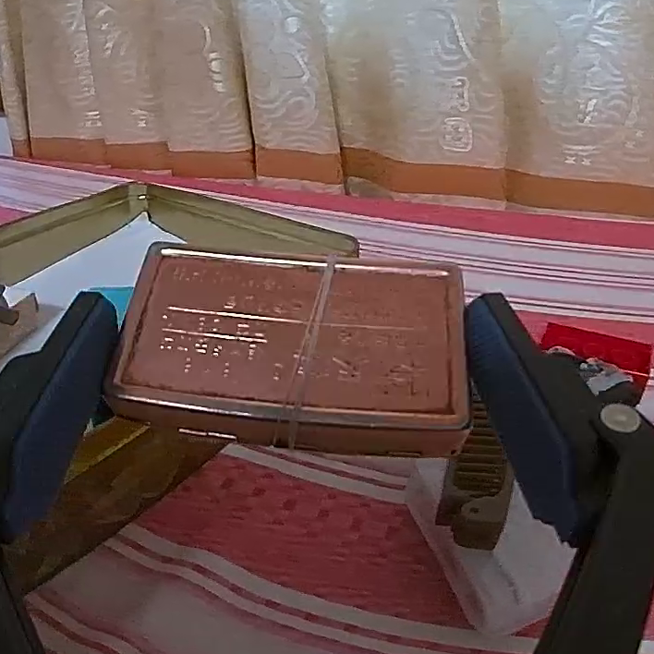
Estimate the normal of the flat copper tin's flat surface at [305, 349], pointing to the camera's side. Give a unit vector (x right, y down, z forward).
(0.02, -0.54, -0.84)
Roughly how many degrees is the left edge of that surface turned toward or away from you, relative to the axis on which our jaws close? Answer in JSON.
{"direction": "away", "degrees": 2}
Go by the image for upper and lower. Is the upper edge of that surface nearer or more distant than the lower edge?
more distant
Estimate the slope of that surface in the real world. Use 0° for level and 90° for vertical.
24 deg
